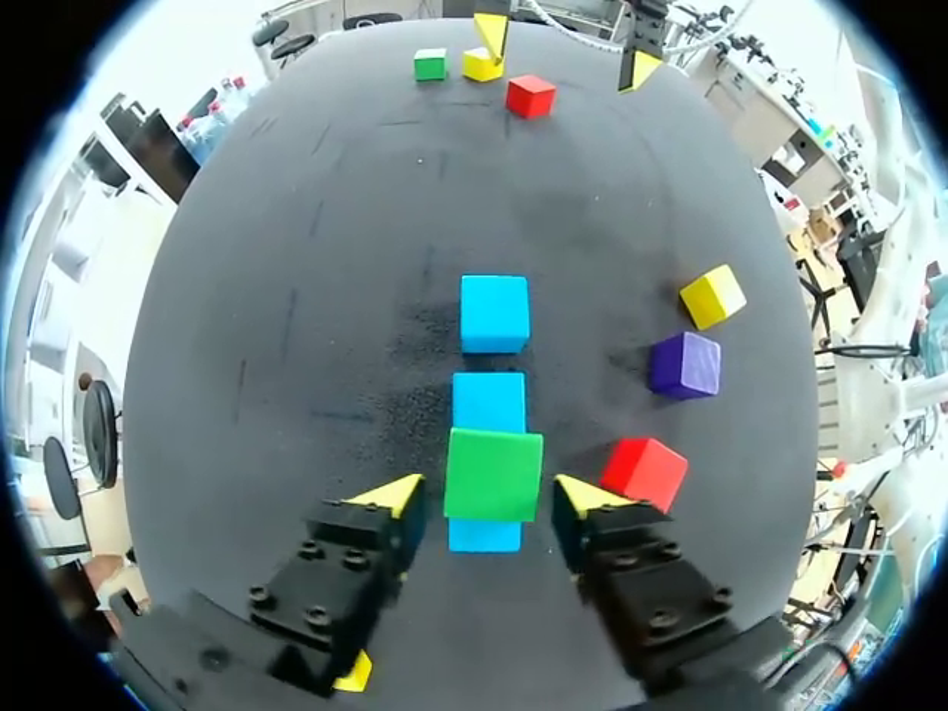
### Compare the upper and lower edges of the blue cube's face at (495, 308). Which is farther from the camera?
Upper.

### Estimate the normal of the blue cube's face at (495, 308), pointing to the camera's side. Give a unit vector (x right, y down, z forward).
(0.04, -0.25, -0.97)

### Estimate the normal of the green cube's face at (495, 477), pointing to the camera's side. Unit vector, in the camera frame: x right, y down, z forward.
(0.02, -0.23, -0.97)

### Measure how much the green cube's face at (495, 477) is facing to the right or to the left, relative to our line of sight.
5° right.

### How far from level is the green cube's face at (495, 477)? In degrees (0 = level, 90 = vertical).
1°.

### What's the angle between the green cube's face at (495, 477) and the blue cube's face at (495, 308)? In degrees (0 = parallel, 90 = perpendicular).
2°.

